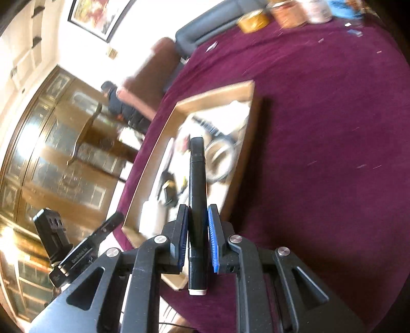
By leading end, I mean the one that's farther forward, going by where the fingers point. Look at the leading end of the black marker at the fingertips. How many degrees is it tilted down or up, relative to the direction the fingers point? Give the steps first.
Ends: upper (196, 136); lower (200, 295)
Axis, lower to upper (right, down, forward): [-0.04, -0.85, 0.53]
Fingers: [-0.05, -0.24, 0.97]
Result: Up by 44°.
